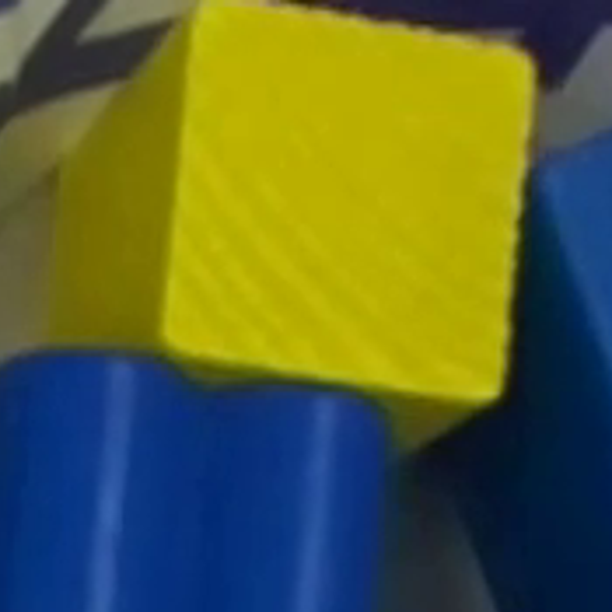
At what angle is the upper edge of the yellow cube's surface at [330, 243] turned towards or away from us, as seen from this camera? Away by 19°
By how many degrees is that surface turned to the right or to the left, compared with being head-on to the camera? Right by 26°
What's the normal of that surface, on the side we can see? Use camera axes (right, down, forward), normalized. (0.41, -0.28, -0.87)
